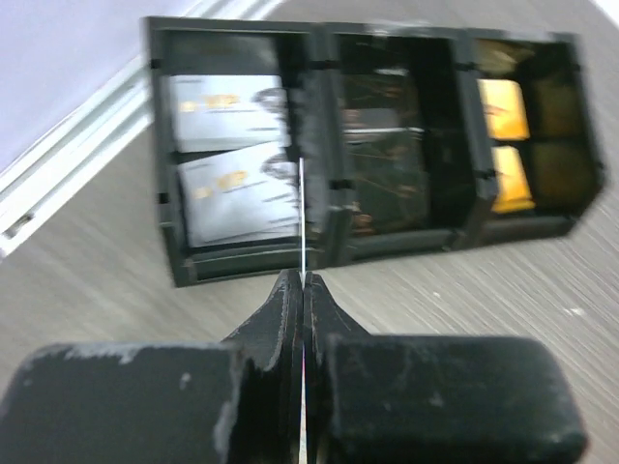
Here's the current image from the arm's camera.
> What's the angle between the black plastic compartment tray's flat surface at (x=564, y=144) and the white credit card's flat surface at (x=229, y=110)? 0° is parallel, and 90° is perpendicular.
85 degrees
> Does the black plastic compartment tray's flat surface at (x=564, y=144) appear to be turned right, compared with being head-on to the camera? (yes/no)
no
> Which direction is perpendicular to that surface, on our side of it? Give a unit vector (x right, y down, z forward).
(-0.94, 0.13, -0.31)
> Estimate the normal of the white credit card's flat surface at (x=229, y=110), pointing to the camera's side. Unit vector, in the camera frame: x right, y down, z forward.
(0.22, -0.03, -0.97)
